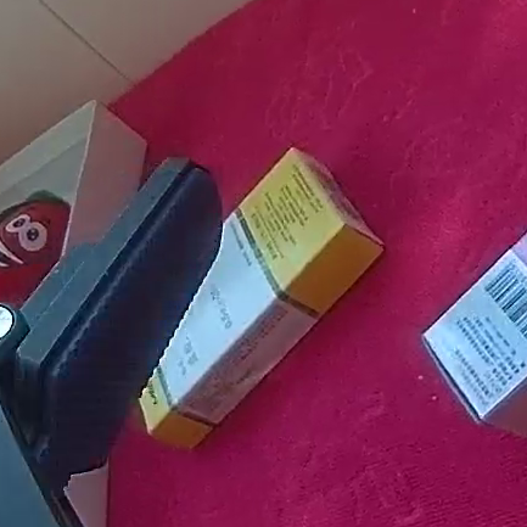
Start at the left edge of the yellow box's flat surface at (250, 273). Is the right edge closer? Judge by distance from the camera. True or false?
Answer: true
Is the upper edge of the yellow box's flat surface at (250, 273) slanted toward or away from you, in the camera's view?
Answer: away
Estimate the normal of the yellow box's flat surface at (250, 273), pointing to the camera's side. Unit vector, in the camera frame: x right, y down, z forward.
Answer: (-0.71, -0.41, -0.58)
